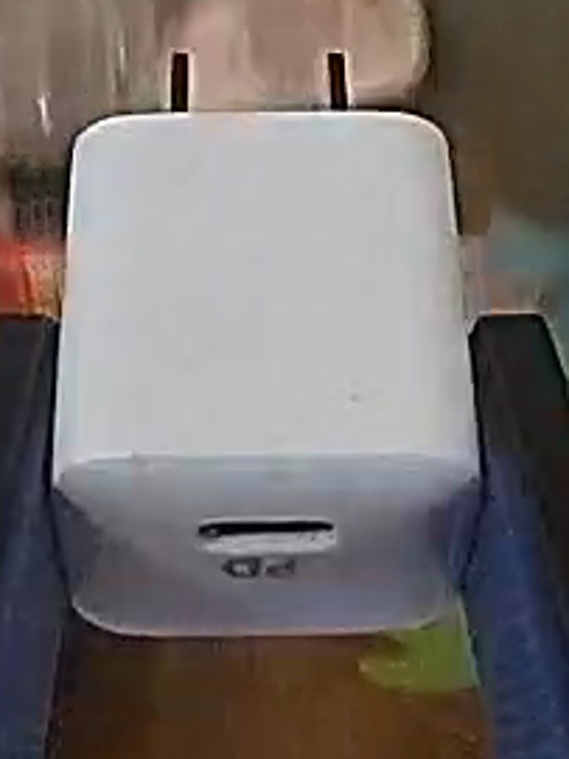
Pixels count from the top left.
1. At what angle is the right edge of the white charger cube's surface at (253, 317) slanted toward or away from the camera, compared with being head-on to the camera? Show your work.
Normal (right, down, forward): (-0.02, -0.53, -0.84)
Result: 3° toward the camera
